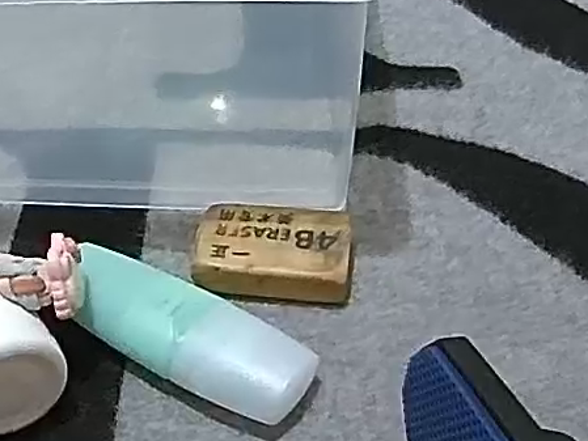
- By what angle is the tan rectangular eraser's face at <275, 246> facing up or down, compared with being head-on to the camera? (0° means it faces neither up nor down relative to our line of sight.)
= Up by 43°
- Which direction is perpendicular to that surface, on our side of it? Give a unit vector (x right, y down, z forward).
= (0.02, -0.70, -0.71)
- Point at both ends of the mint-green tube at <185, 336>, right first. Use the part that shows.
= <305, 401> and <66, 269>
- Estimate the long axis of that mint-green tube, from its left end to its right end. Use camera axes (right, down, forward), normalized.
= (0.87, 0.39, -0.30)
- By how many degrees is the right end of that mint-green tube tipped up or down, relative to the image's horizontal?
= Down by 29°
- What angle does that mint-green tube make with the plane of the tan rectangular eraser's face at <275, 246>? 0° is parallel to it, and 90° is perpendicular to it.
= 3°
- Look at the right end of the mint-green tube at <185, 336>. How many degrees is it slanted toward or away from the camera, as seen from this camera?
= Toward by 21°
